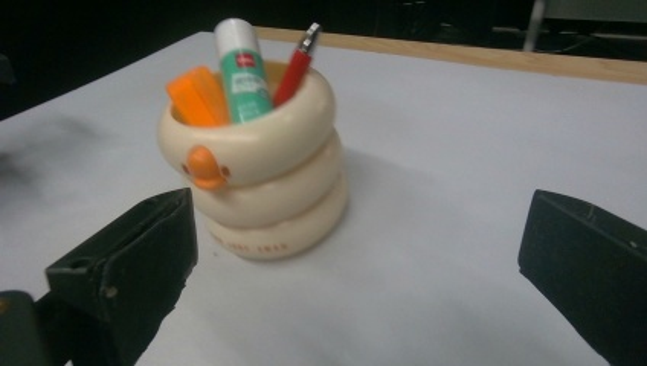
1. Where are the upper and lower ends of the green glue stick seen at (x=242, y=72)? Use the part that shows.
(x=232, y=18) and (x=251, y=121)
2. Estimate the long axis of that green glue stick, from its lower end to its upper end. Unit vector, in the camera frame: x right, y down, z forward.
[-0.23, -0.90, 0.38]
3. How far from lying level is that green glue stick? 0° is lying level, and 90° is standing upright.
26°.
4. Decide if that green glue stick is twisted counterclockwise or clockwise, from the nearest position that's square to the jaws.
Counterclockwise.
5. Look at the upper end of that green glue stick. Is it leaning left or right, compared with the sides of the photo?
Left.
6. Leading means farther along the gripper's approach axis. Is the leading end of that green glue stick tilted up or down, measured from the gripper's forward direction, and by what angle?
49° up.
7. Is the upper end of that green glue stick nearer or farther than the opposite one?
Farther.
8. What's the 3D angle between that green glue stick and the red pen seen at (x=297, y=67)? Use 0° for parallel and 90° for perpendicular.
63°.
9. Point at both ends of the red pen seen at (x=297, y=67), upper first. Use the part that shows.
(x=318, y=24) and (x=277, y=107)
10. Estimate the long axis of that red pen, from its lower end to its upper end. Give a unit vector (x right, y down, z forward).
[0.48, -0.79, -0.37]
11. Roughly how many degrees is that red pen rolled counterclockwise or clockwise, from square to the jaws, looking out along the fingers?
28° clockwise.
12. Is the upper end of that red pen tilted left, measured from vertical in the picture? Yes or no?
No.
